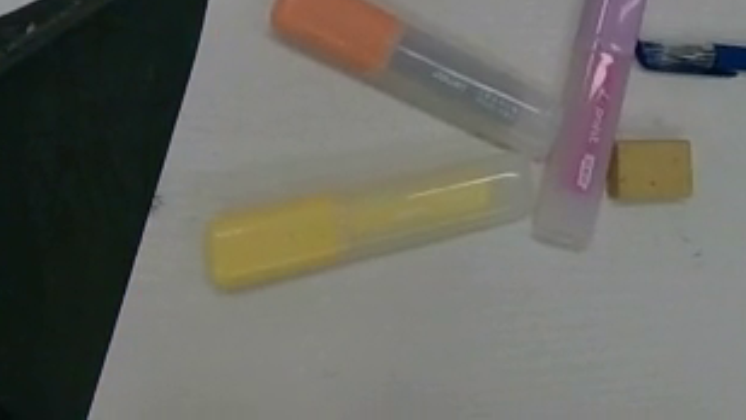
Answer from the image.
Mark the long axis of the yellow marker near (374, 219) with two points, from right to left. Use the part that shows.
(531, 182) and (207, 259)
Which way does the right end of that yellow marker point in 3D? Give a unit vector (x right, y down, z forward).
x=0.94, y=-0.19, z=0.27
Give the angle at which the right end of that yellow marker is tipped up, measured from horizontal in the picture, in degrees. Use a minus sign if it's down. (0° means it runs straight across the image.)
13
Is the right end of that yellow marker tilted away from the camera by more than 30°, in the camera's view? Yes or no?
no
